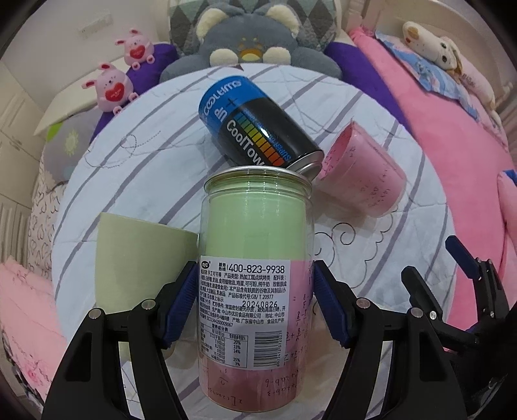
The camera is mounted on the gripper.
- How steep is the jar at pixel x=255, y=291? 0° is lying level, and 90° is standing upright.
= 2 degrees.
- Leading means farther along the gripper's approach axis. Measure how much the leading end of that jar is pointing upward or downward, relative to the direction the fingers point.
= 60 degrees upward.
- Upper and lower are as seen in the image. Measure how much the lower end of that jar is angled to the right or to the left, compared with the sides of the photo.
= 2 degrees to the left.
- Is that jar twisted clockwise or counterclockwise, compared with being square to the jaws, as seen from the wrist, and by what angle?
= 2 degrees clockwise.
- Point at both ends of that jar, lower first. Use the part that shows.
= x=249, y=411 and x=259, y=165
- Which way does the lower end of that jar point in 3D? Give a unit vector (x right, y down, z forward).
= [-0.03, 0.97, -0.26]
